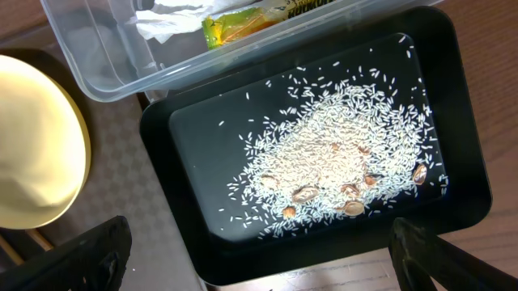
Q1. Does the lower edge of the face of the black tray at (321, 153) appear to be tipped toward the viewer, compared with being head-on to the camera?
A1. No.

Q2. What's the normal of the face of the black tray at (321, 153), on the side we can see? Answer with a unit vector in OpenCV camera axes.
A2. [-0.09, 0.17, -0.98]

